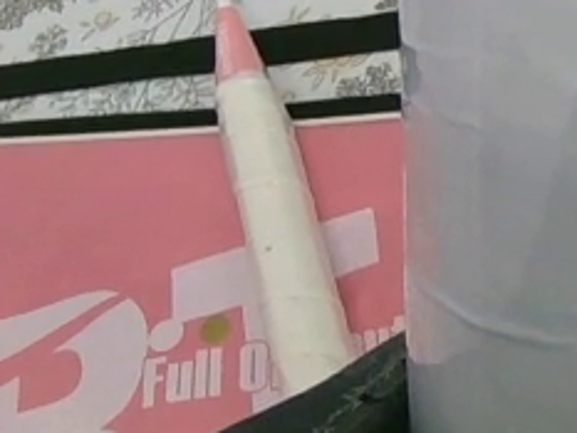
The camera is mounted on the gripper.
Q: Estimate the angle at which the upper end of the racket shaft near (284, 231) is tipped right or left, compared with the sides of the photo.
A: Left by 14 degrees.
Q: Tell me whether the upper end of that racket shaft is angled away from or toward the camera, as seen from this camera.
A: Away.
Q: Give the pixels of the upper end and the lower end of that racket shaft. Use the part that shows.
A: (246, 73) and (322, 385)
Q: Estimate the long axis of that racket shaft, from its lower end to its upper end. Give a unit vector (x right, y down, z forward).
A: [-0.19, -0.81, 0.55]
